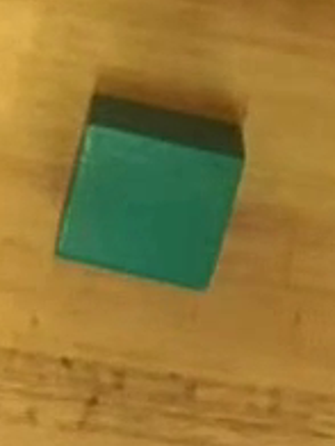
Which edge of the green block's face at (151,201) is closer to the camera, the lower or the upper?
upper
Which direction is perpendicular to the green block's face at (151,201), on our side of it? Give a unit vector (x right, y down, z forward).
x=-0.03, y=0.35, z=-0.93
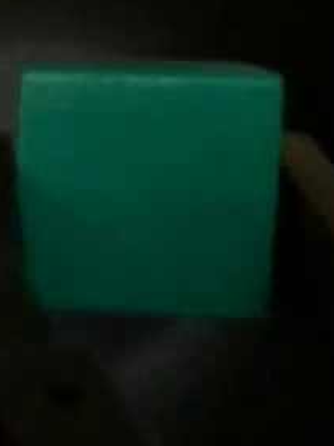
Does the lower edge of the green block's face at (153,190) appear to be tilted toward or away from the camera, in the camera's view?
away
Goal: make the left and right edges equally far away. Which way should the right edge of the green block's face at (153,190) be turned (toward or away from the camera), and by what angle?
turn it toward the camera by 2°
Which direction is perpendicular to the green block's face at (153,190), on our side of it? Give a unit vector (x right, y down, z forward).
x=0.05, y=0.23, z=-0.97
